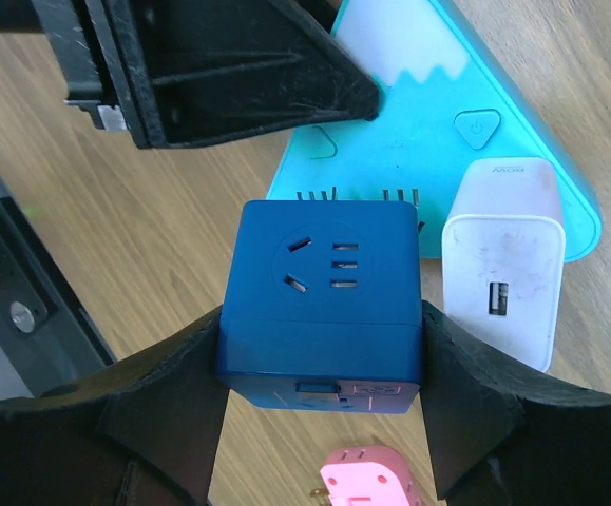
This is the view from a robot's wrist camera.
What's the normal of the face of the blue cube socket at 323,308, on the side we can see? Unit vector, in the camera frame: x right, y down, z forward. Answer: [-0.10, -0.49, -0.87]
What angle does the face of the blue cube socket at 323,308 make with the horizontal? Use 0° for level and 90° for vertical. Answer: 50°
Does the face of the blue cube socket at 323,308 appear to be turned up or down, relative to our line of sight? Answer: up
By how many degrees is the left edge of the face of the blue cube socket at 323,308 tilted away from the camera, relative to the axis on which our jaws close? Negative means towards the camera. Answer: 1
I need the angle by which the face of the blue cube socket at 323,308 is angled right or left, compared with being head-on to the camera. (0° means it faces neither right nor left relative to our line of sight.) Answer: left by 4°
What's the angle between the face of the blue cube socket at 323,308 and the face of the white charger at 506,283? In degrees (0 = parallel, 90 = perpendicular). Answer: 60°
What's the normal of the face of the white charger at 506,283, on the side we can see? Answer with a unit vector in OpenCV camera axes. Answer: [-0.44, 0.44, -0.78]
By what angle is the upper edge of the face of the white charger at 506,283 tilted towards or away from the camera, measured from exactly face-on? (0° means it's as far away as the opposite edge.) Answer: towards by 30°
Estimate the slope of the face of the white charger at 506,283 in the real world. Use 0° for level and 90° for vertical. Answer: 10°
